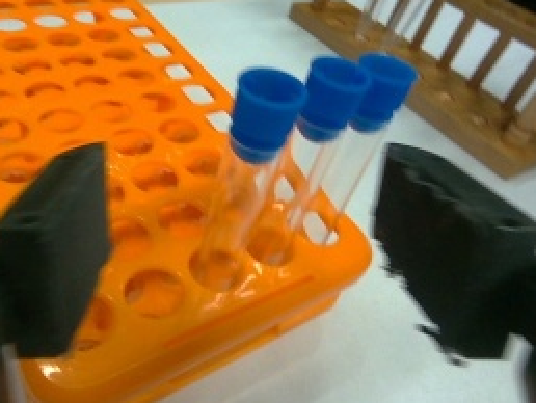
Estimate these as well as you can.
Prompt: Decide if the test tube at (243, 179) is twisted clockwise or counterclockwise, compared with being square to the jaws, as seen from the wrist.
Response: CW

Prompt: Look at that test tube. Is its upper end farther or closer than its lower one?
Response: closer

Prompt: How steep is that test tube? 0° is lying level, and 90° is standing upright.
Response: 86 degrees

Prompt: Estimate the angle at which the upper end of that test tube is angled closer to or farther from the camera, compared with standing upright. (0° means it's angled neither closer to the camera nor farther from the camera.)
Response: closer by 4 degrees

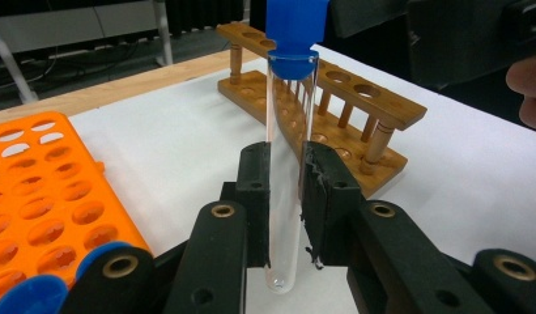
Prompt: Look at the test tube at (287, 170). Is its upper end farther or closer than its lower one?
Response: closer

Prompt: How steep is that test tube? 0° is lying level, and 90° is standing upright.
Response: 75 degrees

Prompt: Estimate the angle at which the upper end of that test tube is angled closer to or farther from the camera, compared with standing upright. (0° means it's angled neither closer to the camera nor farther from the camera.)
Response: farther by 13 degrees

